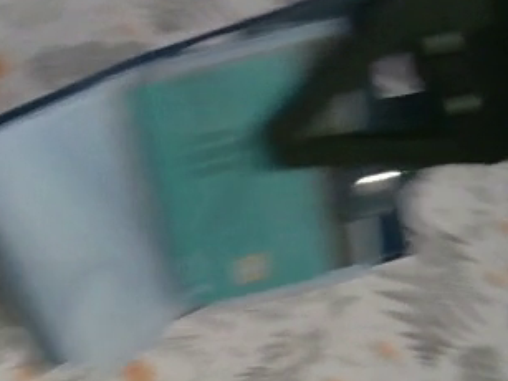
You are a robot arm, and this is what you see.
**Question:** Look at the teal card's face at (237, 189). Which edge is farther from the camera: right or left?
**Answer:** The right edge.

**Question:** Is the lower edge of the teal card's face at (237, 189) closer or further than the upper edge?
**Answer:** Further.

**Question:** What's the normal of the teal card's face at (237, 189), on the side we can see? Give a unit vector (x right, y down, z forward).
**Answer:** x=0.18, y=0.29, z=-0.94

